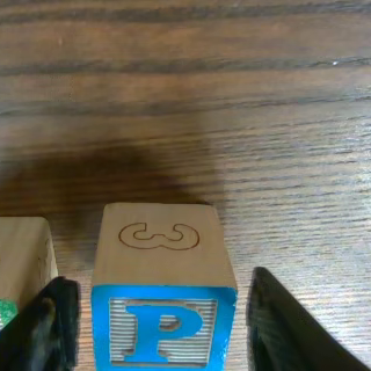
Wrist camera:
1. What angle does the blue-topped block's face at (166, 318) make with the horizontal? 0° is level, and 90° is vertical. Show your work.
Normal (right, down, forward): [0.09, 0.44, -0.89]
Up: [0.08, 0.50, -0.86]
Result: 4°
